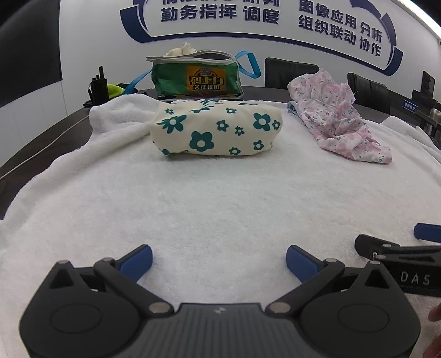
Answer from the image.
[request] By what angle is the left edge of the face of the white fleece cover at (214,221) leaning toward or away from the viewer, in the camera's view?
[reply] 0°
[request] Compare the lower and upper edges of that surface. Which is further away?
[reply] The upper edge
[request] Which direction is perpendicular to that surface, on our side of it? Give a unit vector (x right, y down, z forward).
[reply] x=0.02, y=-0.83, z=-0.56
